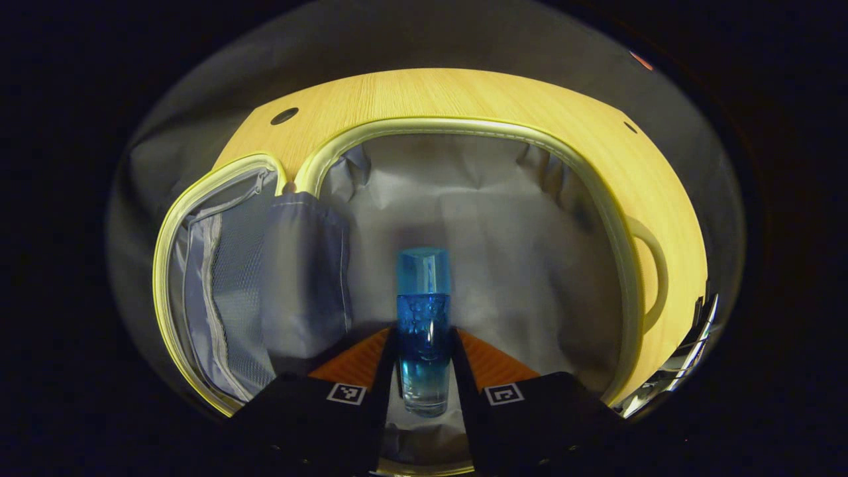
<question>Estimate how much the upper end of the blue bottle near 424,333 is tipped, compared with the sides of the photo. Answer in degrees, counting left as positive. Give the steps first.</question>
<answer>Ends: upper 423,247; lower 424,417
Result: 0</answer>
